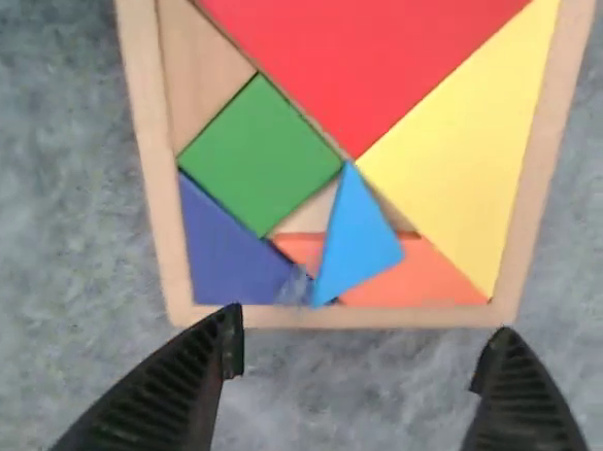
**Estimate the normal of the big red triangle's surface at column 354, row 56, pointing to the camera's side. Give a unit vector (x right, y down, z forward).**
x=0.03, y=0.41, z=-0.91

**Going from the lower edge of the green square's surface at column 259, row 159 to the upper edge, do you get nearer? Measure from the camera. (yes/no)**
Yes

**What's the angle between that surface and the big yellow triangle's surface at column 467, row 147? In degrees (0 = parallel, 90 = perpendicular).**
2°

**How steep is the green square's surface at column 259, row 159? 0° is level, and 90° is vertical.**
2°

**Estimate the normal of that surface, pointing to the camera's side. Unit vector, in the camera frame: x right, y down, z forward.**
x=0.01, y=0.42, z=-0.91

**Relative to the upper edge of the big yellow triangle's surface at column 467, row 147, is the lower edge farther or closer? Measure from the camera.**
Farther

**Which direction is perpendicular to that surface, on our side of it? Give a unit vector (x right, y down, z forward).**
x=0.03, y=0.42, z=-0.91

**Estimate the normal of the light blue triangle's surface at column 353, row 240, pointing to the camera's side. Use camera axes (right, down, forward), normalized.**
x=0.04, y=0.42, z=-0.91

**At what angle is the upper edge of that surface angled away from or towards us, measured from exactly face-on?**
Towards by 27°

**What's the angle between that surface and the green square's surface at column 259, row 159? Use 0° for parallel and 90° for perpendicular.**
2°

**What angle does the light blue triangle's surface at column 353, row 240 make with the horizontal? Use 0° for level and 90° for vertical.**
1°

